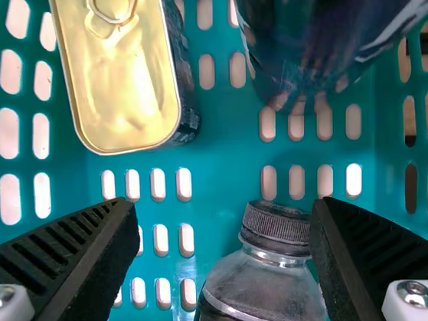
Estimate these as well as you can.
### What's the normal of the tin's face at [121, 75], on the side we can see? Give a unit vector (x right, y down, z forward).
[-0.17, 0.00, -0.99]

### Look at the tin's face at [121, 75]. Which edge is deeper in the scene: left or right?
left

